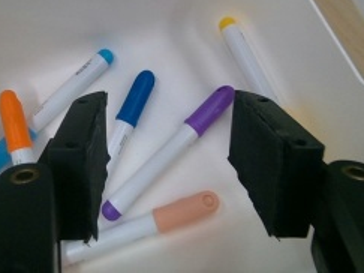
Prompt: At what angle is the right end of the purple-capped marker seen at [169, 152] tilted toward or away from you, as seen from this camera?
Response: 5 degrees away

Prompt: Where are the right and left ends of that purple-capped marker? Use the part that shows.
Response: [233, 89] and [104, 216]

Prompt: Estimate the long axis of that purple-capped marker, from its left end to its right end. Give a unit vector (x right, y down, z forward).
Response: (0.70, -0.70, 0.14)

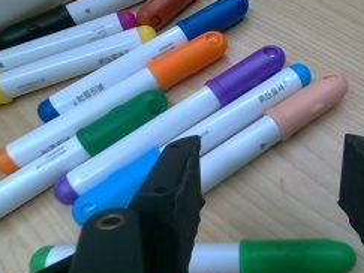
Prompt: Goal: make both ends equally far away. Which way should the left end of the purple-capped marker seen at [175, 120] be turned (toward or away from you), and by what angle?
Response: turn it 9 degrees away from me

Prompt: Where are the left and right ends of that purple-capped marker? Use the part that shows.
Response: [56, 196] and [283, 51]

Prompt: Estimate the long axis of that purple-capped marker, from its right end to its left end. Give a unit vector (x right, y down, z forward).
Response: (-0.82, 0.55, -0.13)

